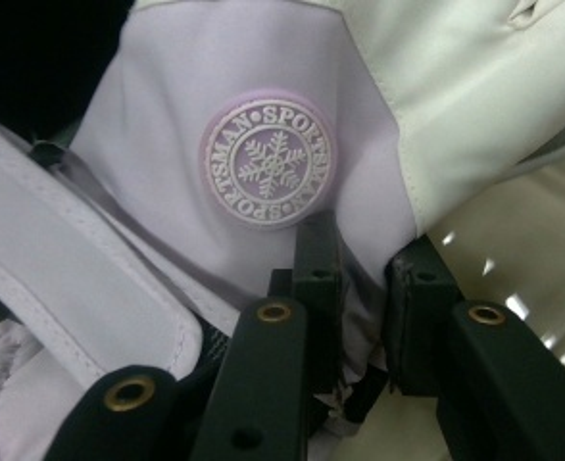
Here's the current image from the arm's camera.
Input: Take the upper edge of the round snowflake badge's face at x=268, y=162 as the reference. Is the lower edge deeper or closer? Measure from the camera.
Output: Deeper
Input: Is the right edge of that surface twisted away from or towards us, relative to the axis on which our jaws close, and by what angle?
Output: 5° away from us
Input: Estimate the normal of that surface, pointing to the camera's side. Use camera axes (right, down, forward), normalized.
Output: x=0.02, y=0.30, z=-0.95
